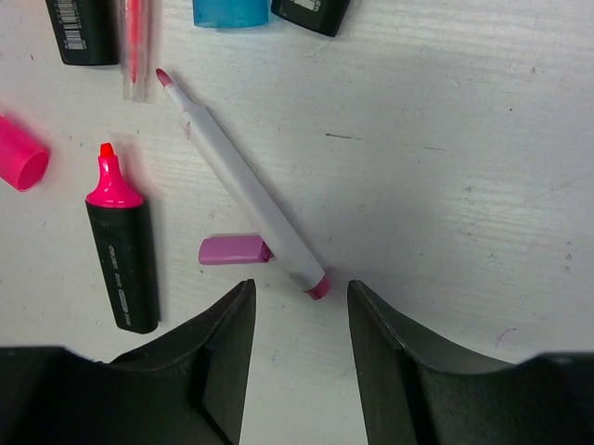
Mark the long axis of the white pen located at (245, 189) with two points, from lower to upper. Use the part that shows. (321, 297) and (160, 67)
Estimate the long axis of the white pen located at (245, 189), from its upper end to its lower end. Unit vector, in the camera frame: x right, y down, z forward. x=0.57, y=0.82, z=0.07
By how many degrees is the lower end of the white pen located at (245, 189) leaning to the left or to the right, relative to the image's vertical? right by 35°
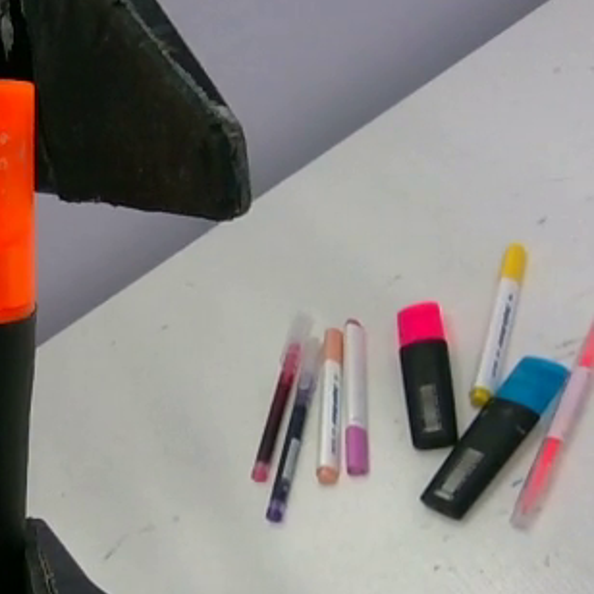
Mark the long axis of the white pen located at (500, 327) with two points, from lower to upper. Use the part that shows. (481, 408) and (520, 244)
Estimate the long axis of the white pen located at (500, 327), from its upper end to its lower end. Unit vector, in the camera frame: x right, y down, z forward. x=-0.25, y=0.74, z=-0.63
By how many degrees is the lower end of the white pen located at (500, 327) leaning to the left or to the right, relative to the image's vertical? left by 13°
